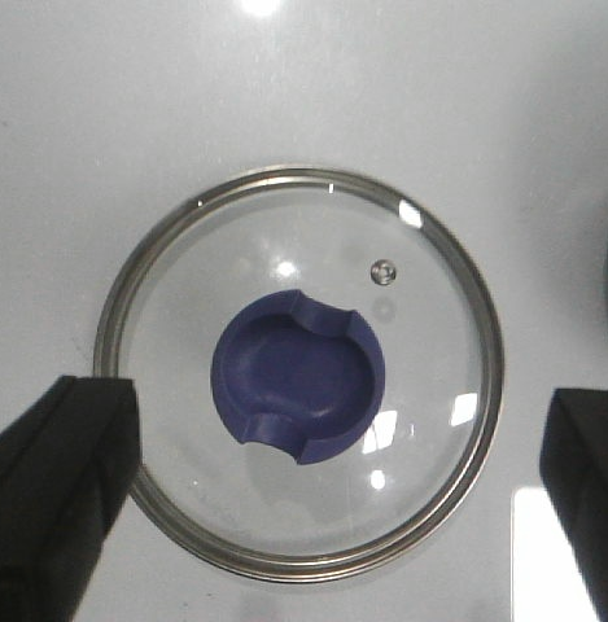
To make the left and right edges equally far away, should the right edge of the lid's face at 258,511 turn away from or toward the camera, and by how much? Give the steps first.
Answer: Normal (right, down, forward): x=-0.03, y=-0.02, z=-1.00
Result: turn it away from the camera by 5 degrees
